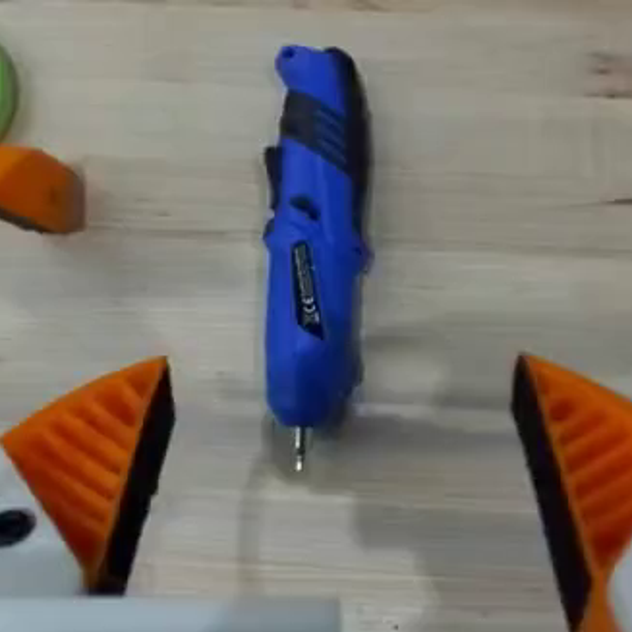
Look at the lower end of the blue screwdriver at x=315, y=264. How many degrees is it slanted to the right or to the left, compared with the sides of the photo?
Left by 3 degrees
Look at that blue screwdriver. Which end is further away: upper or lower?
Upper
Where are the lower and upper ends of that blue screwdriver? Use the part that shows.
x=304, y=468 and x=327, y=48
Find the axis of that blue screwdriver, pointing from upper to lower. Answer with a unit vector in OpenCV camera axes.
[-0.05, 0.99, -0.10]
